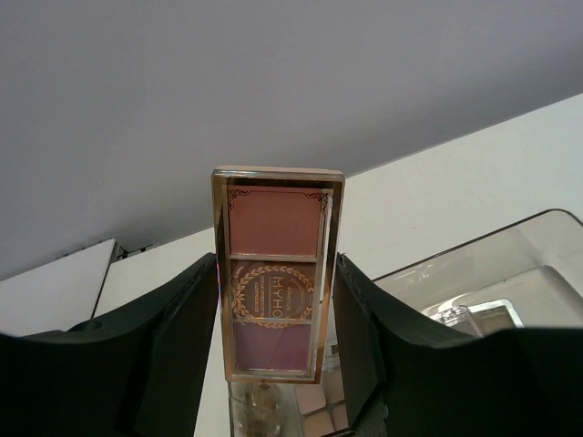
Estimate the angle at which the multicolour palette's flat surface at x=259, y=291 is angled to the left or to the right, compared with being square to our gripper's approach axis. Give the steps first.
Normal (right, down, forward): [0.02, 0.41, -0.91]
Fingers: [0.01, -0.77, 0.64]
Result: 2 degrees right
